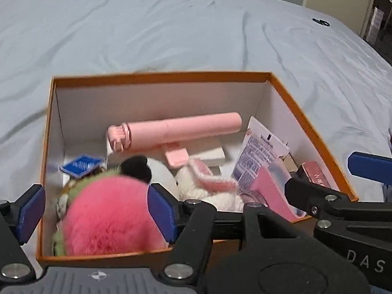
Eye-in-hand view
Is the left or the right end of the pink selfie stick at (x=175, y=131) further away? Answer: the right end
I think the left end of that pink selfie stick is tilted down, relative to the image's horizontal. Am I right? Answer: yes
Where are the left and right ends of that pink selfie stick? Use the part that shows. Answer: (x=108, y=141) and (x=241, y=119)
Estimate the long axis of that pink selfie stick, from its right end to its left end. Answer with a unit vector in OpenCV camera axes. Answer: x=-0.90, y=0.17, z=-0.41
